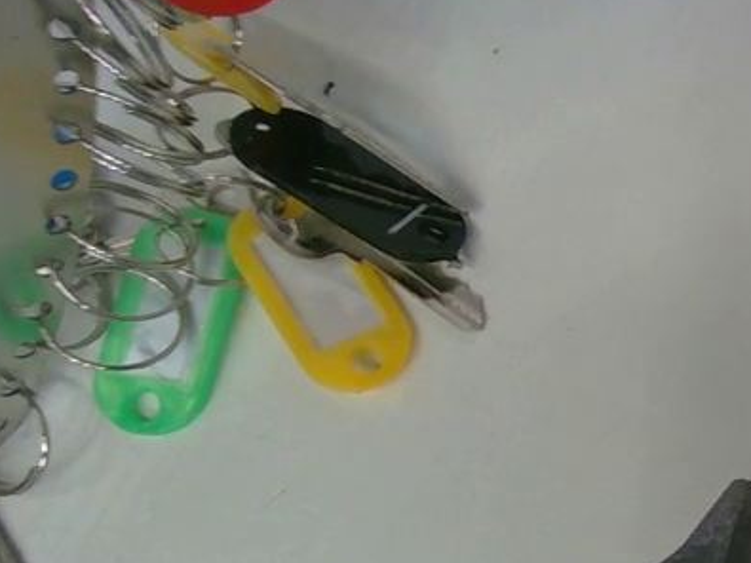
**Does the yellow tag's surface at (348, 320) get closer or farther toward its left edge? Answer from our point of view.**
farther

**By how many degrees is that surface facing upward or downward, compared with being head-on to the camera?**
16 degrees up

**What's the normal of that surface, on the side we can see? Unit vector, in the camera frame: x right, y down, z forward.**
[-0.30, -0.31, -0.90]

